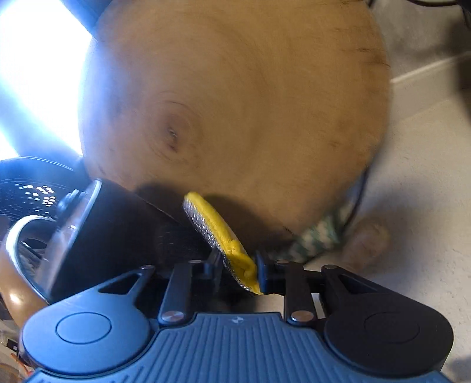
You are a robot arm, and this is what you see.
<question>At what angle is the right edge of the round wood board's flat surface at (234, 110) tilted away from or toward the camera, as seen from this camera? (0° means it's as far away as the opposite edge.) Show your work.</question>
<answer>Normal (right, down, forward): (-0.39, 0.48, -0.79)
Result: 23° toward the camera</answer>
